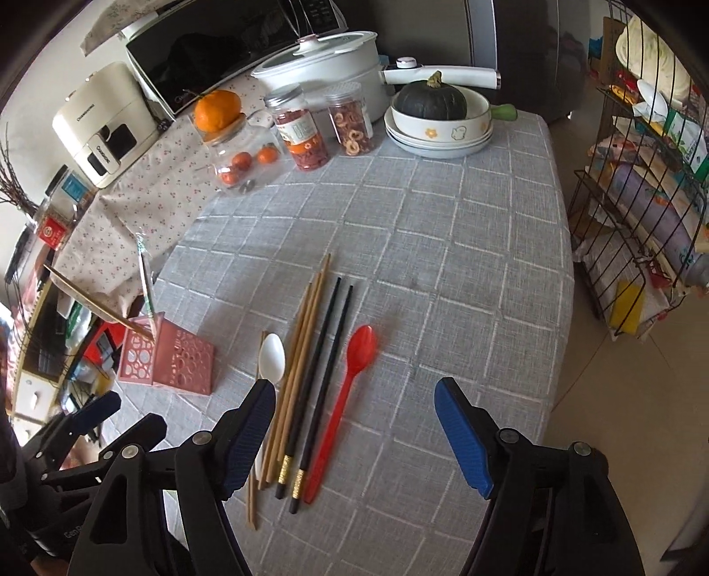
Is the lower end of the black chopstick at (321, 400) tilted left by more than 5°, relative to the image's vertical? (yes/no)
Yes
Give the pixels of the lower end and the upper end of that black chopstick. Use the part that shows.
(292, 513) and (352, 285)
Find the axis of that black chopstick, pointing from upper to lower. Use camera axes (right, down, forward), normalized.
[-0.24, 0.88, -0.41]
